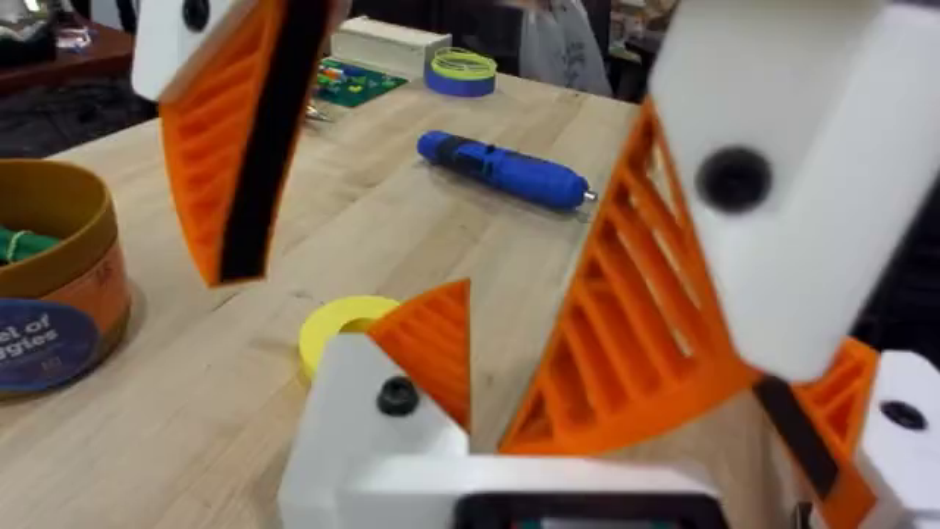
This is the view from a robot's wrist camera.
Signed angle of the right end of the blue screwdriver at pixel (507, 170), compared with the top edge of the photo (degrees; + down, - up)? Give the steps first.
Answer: Ends: right (595, 202); left (419, 139)
Result: 20
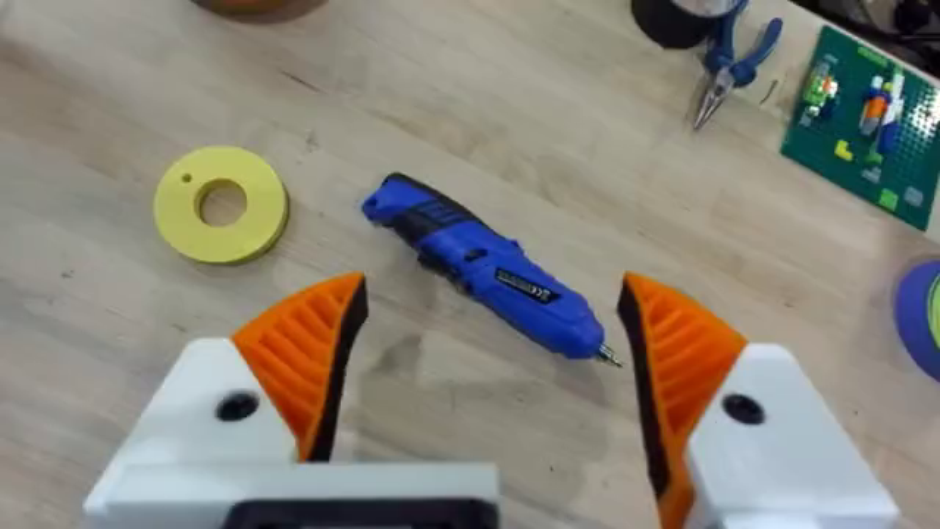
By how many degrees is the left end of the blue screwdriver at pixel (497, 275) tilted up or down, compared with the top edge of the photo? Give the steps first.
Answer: Ends: left (378, 183); right (619, 370)
Result: Up by 38 degrees
